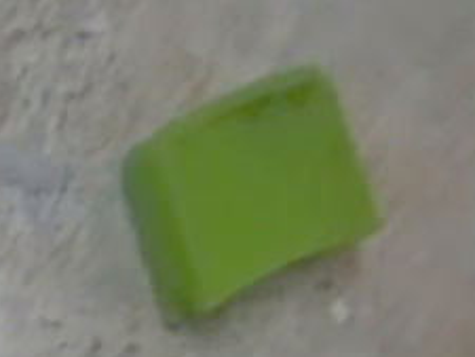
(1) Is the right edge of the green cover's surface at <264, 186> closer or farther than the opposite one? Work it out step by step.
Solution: Normal (right, down, forward): x=0.46, y=-0.25, z=-0.85
Result: Farther.
